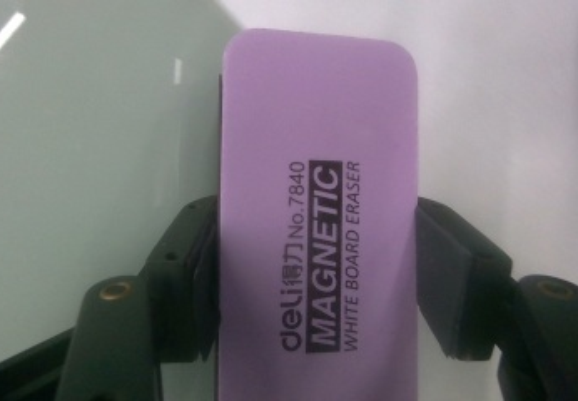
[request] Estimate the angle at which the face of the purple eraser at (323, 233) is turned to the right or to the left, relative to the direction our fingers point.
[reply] 8 degrees right
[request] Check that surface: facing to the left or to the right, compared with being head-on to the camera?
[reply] right
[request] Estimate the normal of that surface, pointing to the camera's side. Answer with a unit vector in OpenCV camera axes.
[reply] [0.16, -0.10, -0.98]
